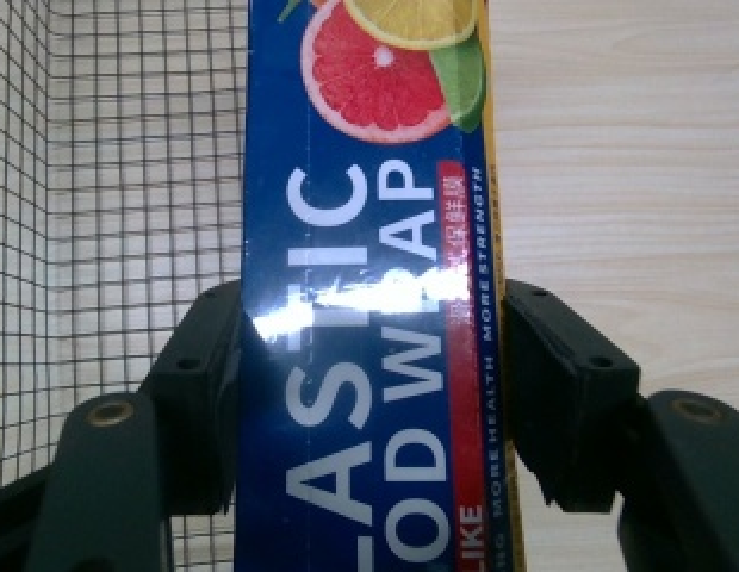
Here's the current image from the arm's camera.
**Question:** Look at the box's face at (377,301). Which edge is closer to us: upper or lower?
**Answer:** the lower edge

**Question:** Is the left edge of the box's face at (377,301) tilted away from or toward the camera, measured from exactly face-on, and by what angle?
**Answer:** 5° toward the camera

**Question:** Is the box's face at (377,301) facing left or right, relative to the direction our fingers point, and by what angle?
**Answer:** 1° left

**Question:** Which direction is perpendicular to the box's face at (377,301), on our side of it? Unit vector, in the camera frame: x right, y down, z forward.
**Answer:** [0.07, -0.22, -0.97]

